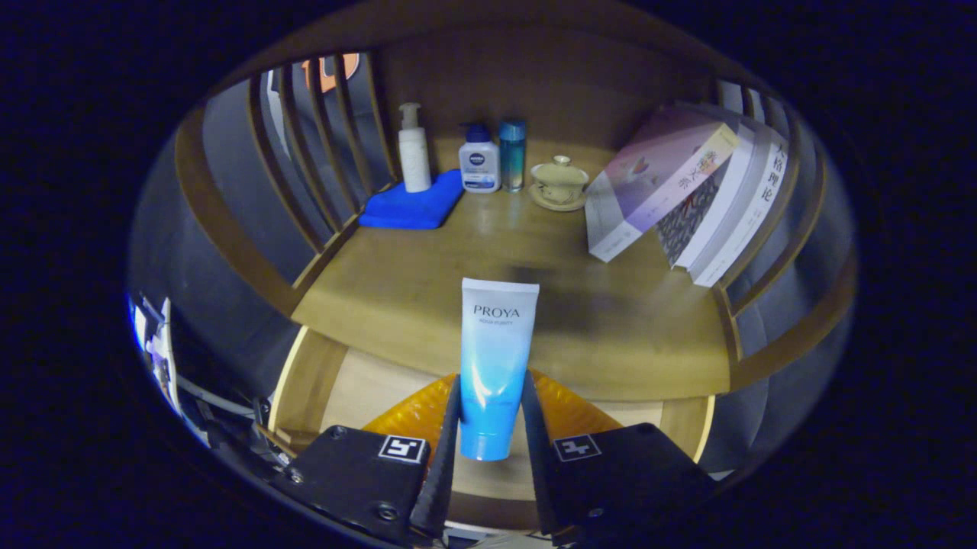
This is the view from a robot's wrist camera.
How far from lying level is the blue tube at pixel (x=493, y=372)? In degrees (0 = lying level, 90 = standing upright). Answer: 32°
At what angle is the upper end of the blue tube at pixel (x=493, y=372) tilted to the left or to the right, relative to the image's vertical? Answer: 6° right
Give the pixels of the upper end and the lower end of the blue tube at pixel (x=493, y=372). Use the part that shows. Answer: (x=501, y=280) and (x=484, y=460)
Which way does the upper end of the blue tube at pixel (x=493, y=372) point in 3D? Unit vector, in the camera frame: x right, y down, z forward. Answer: (0.08, -0.99, 0.09)
